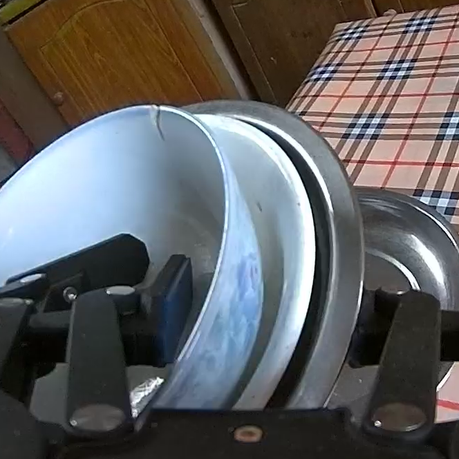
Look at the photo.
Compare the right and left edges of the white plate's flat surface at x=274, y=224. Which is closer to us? Right
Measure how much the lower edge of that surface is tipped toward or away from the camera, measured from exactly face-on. 24° toward
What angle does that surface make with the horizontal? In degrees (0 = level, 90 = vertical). 19°
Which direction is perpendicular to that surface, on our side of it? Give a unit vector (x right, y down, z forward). (-0.52, -0.36, -0.77)
